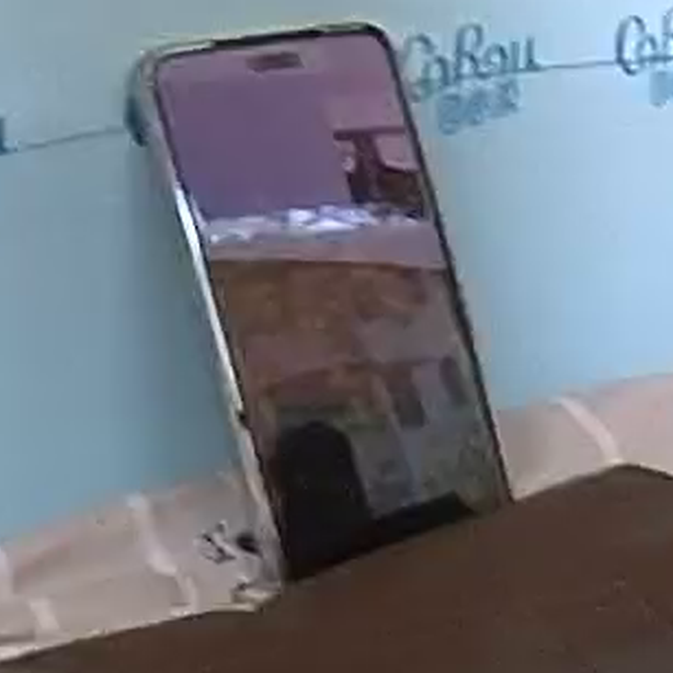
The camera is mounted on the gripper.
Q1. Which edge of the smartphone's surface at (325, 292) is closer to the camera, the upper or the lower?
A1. the lower edge

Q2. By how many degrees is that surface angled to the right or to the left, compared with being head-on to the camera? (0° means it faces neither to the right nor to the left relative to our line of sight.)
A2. 25° to the right

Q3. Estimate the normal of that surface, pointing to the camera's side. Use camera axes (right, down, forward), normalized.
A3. [0.41, -0.19, -0.89]

